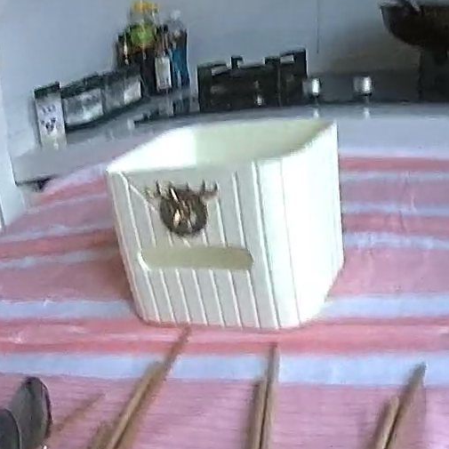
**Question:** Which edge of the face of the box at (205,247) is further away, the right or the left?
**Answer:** left

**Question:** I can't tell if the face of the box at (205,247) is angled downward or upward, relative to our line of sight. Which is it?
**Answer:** down

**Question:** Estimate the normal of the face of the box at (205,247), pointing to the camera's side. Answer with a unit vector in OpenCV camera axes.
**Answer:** (-0.43, 0.40, -0.81)

